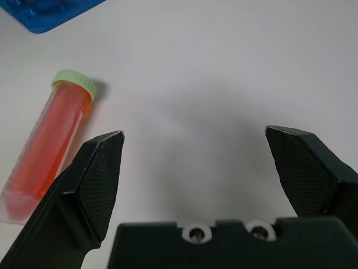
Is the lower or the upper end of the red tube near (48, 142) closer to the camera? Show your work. Ends: upper (80, 73); lower (11, 222)
Axis, lower to upper (right, down, forward): (0.15, -0.88, 0.45)
Result: the lower end
